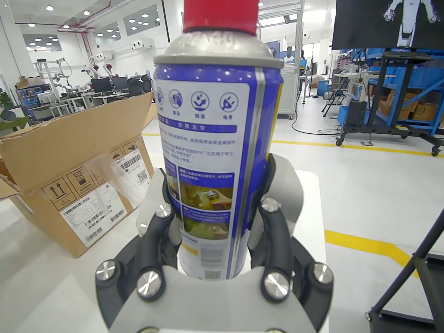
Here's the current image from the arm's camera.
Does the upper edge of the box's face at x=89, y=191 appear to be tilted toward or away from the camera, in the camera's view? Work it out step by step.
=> Normal (right, down, forward): x=0.91, y=0.13, z=-0.39
Result: toward
